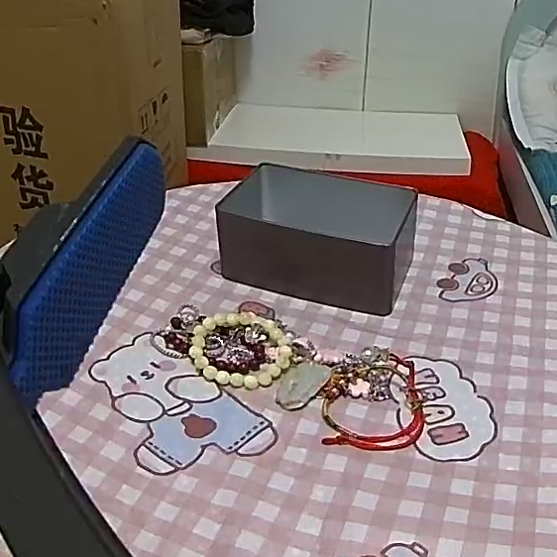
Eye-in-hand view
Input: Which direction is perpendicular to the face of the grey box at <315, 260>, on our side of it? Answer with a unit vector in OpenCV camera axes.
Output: [-0.38, 0.55, -0.75]
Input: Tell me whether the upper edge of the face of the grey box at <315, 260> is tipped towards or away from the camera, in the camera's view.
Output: Towards the camera.
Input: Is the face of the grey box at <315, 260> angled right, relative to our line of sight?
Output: No.
